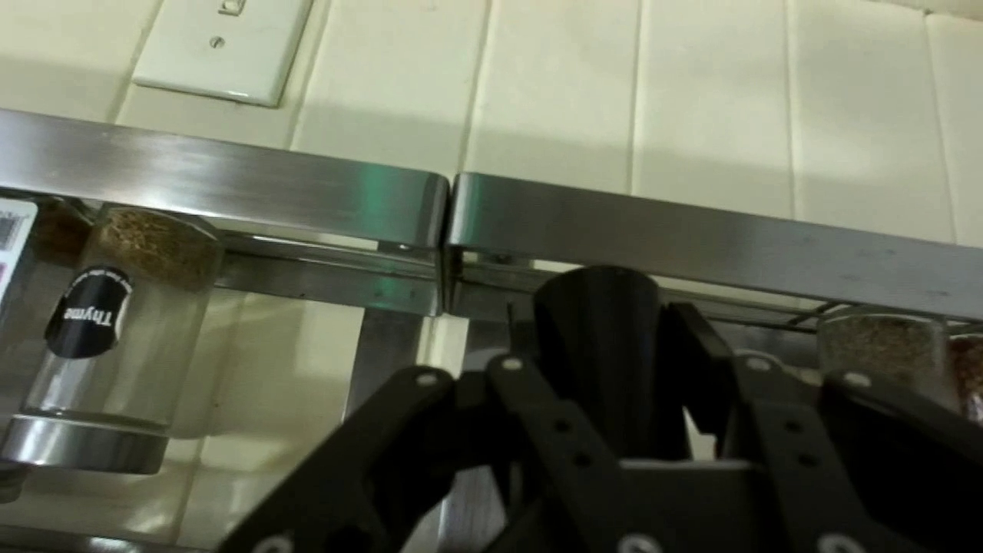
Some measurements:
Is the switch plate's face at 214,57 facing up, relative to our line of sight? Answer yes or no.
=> Yes
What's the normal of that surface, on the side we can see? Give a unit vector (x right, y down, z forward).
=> (0.05, -0.30, -0.95)
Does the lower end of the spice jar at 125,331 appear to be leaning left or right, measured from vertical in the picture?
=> Left
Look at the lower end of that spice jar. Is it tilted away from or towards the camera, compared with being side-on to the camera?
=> Towards the camera
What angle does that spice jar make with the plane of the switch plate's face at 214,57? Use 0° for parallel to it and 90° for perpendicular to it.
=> 4°
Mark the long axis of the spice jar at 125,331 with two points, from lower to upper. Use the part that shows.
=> 78,468 and 167,208
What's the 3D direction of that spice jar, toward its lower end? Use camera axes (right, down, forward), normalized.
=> (-0.09, 0.93, -0.37)
